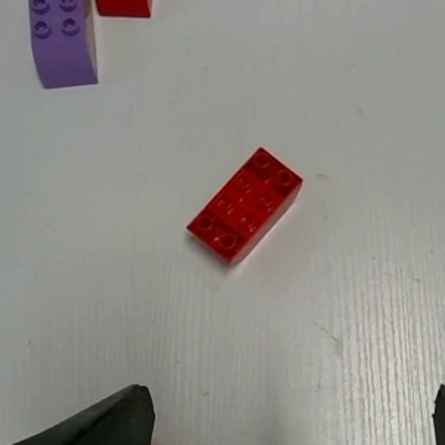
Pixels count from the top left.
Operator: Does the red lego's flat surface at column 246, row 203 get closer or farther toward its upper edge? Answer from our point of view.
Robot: farther
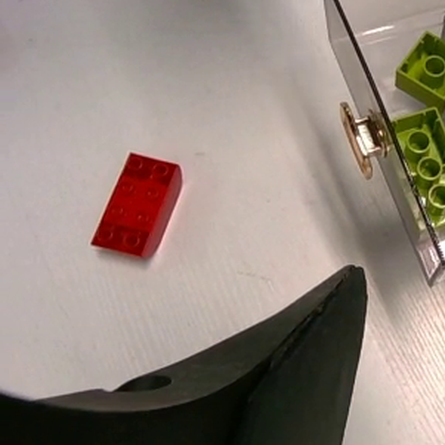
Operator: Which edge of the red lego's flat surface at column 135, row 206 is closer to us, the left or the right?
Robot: right
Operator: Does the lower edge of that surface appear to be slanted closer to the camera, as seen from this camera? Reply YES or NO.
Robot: YES
